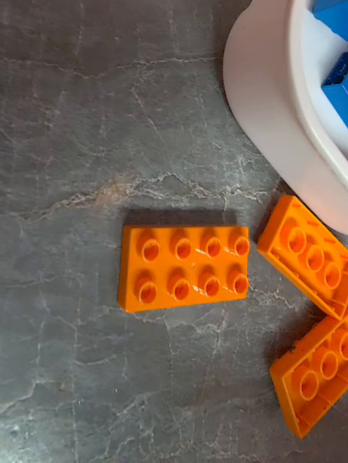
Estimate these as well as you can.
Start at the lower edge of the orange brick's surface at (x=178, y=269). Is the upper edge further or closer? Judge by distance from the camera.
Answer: closer
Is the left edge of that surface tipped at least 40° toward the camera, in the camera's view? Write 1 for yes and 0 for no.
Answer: 0
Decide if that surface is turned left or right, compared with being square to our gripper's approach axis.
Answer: right
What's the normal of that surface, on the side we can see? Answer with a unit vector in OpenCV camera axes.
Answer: [0.47, 0.12, -0.87]
